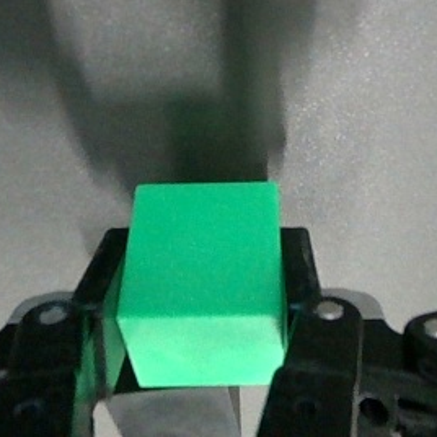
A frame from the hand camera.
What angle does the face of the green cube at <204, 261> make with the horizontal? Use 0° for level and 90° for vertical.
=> 84 degrees.
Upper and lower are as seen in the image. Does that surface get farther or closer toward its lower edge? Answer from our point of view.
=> Closer.
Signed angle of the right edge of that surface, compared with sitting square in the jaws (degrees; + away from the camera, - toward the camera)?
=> 1
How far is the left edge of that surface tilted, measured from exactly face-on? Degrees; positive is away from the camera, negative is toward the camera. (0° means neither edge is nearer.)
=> 3
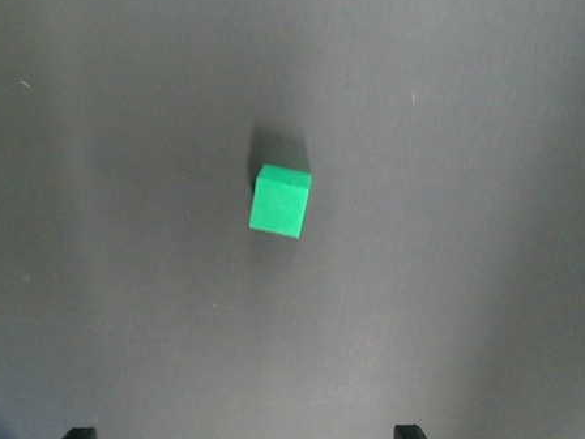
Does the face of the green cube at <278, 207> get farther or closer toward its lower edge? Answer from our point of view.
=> Farther.
